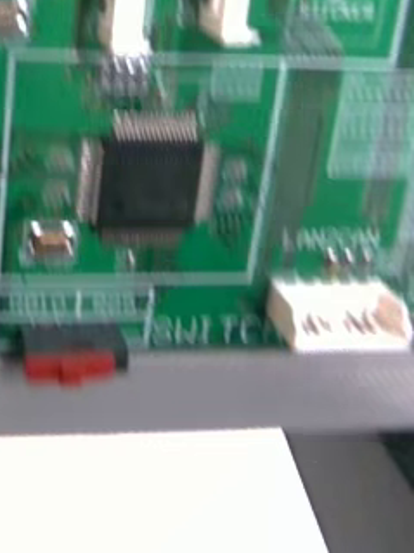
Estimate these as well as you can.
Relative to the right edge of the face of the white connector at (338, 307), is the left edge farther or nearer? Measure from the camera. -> nearer
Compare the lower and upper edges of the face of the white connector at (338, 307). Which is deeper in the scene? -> upper
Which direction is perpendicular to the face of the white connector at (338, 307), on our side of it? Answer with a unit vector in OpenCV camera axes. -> x=0.39, y=-0.39, z=-0.83
